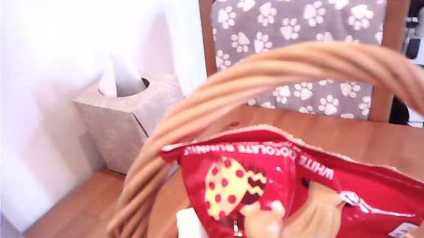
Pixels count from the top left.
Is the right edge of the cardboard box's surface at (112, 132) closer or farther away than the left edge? closer
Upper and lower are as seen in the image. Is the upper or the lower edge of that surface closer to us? the upper edge
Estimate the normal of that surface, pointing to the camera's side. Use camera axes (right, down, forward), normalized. (-0.51, 0.53, -0.68)
